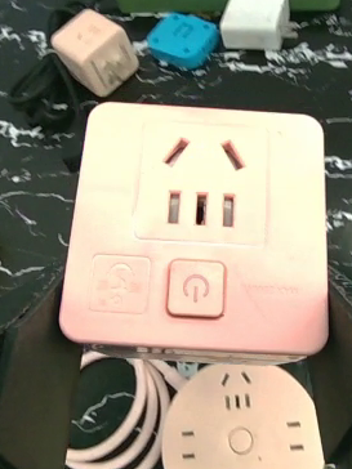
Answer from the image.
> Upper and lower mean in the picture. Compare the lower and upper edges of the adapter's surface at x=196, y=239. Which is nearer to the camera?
lower
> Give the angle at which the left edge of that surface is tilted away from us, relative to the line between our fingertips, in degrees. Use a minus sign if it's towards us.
-2
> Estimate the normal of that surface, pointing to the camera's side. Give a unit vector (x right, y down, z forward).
(-0.02, -0.28, -0.96)
